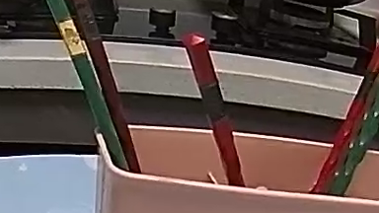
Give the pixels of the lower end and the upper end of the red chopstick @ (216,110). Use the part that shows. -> (237,188) and (191,33)
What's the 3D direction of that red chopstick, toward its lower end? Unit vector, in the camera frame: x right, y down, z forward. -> x=0.23, y=0.76, z=0.61
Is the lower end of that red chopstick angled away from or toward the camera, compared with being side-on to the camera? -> away
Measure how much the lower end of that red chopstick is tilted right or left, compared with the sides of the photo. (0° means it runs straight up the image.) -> right by 17 degrees
